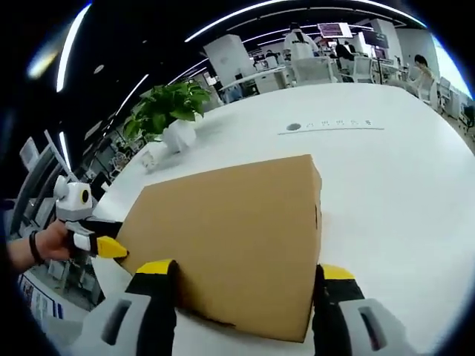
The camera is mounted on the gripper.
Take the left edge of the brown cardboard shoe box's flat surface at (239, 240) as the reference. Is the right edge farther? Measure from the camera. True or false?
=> False
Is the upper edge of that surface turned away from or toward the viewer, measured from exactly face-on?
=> Away
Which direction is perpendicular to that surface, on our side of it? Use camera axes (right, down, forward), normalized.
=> [-0.40, -0.70, -0.59]
